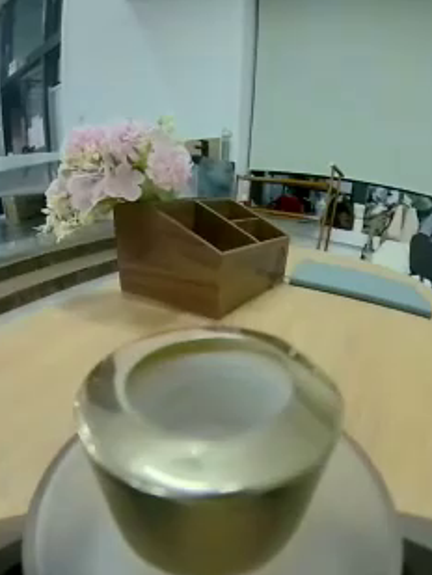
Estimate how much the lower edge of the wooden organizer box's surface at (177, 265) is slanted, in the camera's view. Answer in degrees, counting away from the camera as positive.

14

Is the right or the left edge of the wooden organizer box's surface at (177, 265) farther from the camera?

left

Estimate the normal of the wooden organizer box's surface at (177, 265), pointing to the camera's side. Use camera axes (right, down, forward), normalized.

(-0.54, 0.23, -0.81)

